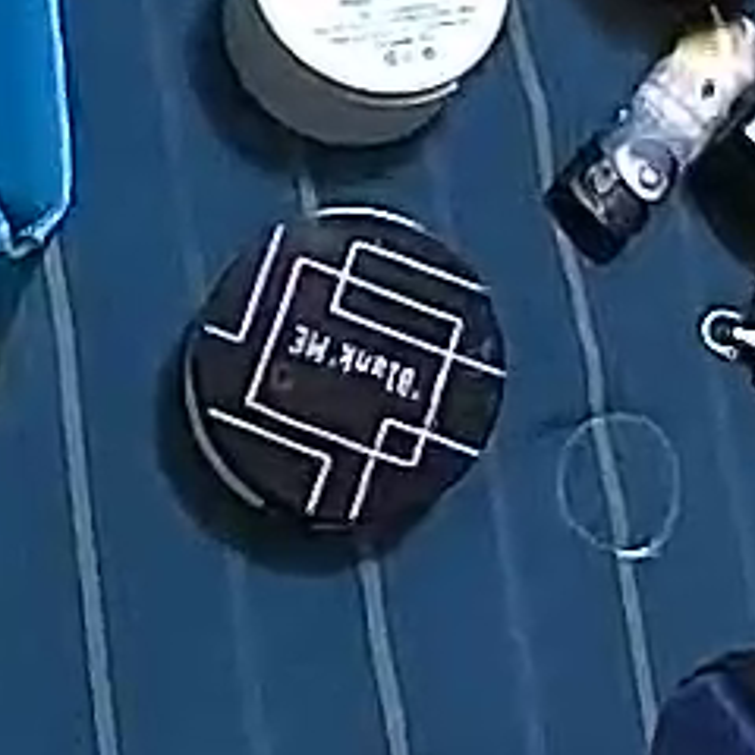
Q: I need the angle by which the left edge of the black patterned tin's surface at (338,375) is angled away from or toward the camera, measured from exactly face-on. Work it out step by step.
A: Normal (right, down, forward): x=0.23, y=-0.17, z=-0.96
Result: 12° toward the camera
